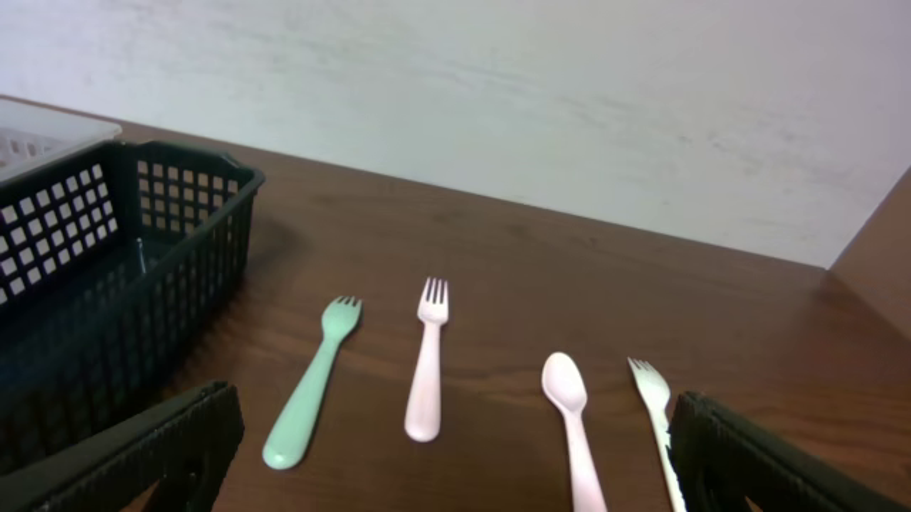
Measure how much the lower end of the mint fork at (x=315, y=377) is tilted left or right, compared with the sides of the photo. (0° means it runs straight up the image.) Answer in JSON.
{"direction": "left", "degrees": 23}
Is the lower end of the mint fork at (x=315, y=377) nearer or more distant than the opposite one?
Nearer
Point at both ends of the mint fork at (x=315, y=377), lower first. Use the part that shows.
(x=276, y=469) and (x=349, y=295)
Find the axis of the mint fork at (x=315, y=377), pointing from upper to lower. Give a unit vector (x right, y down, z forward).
[-0.06, 0.53, -0.85]
